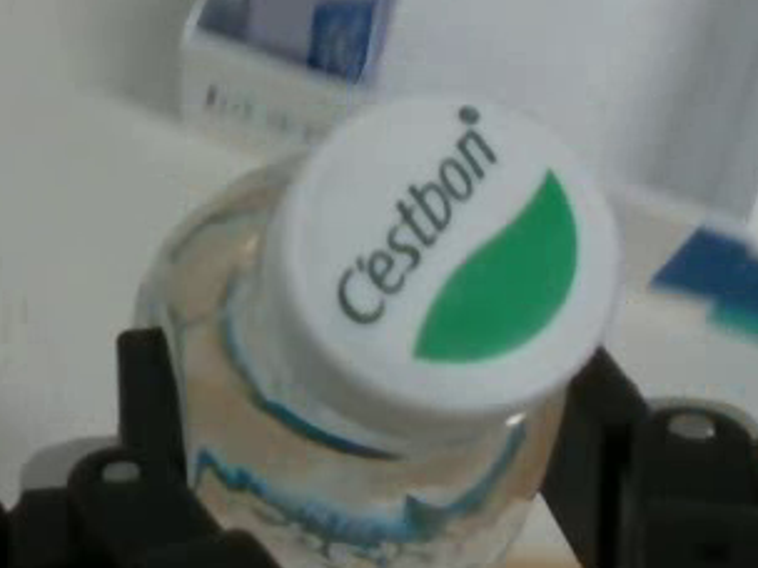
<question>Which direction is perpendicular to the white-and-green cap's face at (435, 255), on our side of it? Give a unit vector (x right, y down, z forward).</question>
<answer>[0.14, -0.38, -0.92]</answer>
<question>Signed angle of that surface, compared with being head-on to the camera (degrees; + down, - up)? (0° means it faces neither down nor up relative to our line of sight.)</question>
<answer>-24</answer>
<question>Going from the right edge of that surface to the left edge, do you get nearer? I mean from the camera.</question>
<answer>Yes.</answer>
